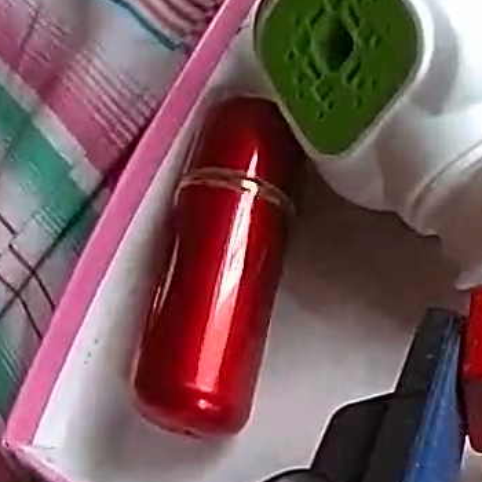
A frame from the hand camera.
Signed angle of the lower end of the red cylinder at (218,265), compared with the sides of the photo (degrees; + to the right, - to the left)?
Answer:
-12
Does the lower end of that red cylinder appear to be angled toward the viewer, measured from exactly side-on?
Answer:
Yes
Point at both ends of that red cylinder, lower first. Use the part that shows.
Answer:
(185,434) and (259,98)
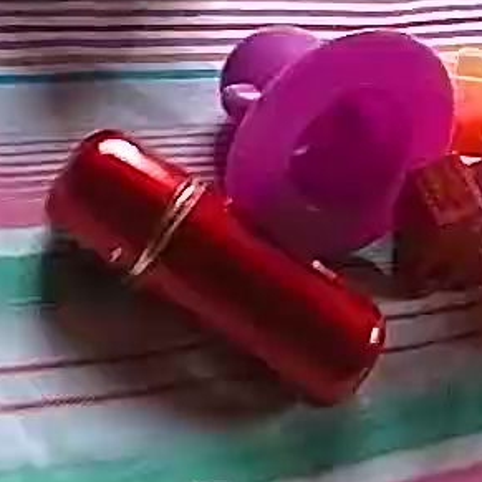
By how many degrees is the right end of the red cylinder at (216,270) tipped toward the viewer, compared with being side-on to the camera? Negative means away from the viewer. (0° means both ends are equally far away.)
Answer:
-4
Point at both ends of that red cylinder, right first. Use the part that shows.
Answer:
(366,381) and (66,160)
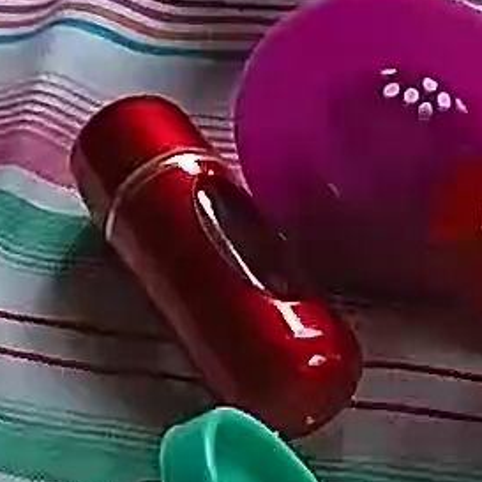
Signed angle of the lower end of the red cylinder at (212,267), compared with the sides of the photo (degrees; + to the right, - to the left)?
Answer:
36
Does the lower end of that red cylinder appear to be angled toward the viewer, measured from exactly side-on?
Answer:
Yes
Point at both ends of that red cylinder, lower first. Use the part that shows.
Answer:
(324,423) and (100,110)
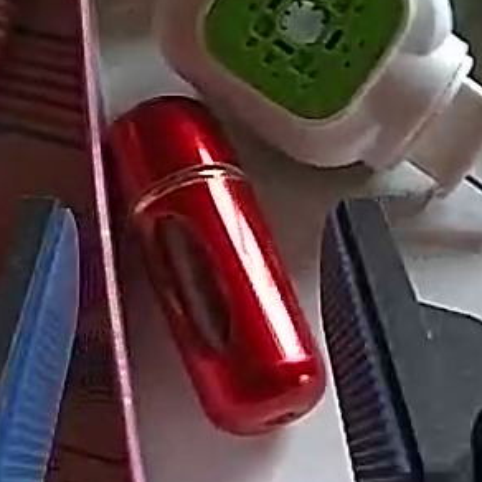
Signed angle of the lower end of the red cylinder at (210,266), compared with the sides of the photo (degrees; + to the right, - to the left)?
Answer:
23
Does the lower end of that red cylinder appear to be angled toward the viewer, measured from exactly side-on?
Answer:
Yes
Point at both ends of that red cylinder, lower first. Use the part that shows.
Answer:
(281,427) and (141,103)
